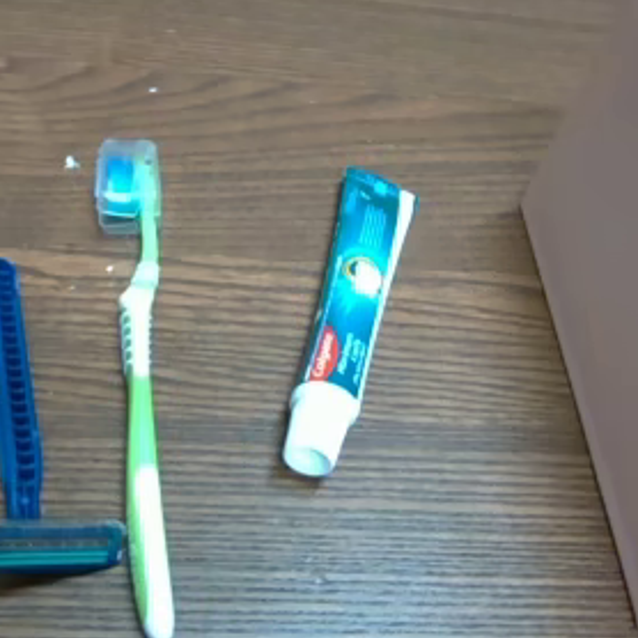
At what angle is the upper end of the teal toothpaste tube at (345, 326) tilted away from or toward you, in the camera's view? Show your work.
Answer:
Ends: upper (383, 175); lower (307, 475)
Axis, lower to upper (right, down, forward): (0.20, -0.70, 0.69)
Result: away by 46 degrees
